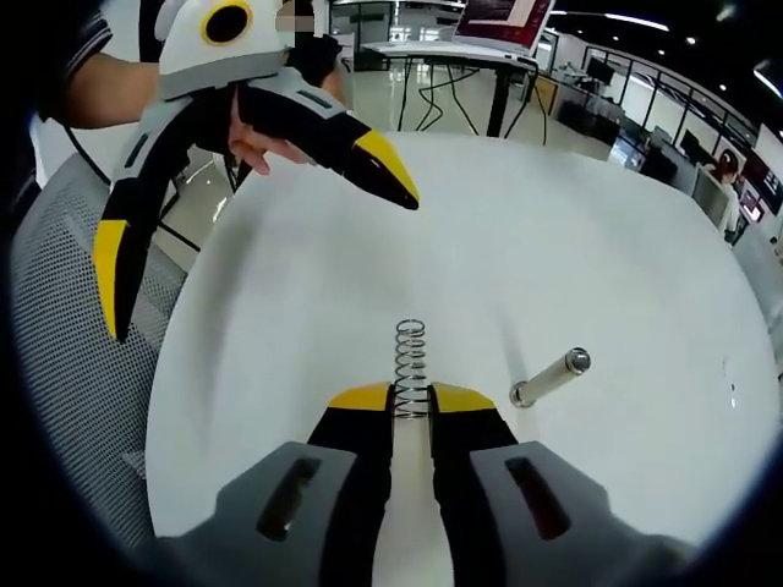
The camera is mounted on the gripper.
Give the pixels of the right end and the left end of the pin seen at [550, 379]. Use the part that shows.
[588, 352] and [511, 402]
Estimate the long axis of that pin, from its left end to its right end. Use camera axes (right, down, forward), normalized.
(-0.01, -0.58, -0.81)
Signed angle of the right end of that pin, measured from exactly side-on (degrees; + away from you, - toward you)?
-57
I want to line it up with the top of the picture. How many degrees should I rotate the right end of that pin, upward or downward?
turn it downward by 33°
